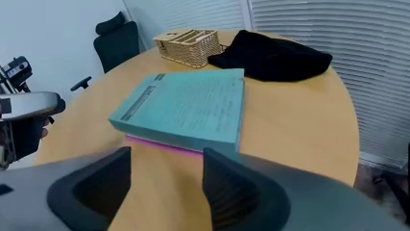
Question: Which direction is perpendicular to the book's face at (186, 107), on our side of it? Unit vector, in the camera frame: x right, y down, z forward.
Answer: [-0.21, -0.66, -0.72]

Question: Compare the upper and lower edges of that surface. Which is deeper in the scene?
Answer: the upper edge

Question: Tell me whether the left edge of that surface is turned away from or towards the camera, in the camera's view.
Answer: away from the camera

